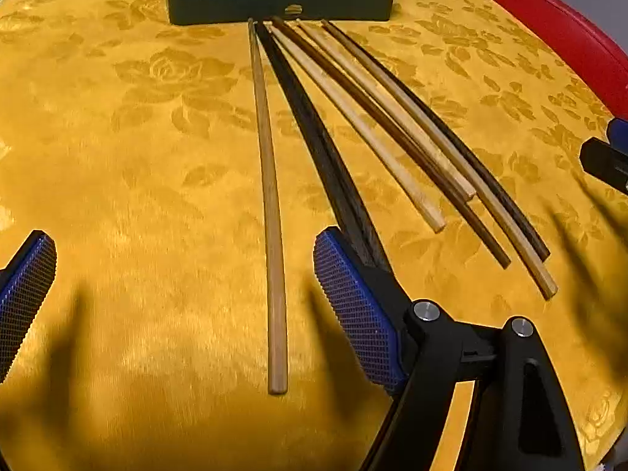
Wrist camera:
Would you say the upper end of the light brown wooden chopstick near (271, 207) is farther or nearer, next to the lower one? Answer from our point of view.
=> Farther
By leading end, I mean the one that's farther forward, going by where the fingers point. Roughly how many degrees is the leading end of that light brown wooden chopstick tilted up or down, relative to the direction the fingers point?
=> Up by 28°
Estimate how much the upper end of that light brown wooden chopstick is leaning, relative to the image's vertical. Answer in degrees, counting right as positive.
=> -4
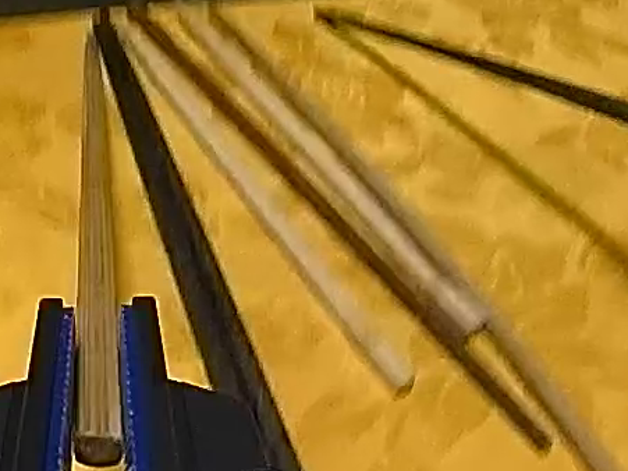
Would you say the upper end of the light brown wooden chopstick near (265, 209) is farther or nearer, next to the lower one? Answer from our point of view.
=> Farther
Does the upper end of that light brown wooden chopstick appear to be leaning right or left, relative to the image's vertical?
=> Left
